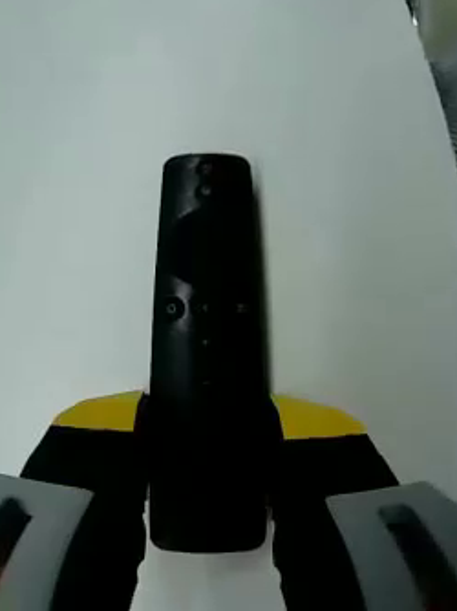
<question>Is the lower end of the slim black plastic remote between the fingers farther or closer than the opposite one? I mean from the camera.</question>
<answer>Closer</answer>
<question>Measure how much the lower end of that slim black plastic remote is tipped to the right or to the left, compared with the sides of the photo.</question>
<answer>1 deg to the left</answer>
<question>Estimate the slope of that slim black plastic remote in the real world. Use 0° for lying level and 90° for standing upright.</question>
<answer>1 deg</answer>
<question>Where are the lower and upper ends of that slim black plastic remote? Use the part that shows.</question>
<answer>(205, 552) and (212, 154)</answer>
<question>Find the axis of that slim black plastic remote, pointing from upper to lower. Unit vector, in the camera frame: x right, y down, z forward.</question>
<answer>x=0.00, y=0.95, z=-0.30</answer>
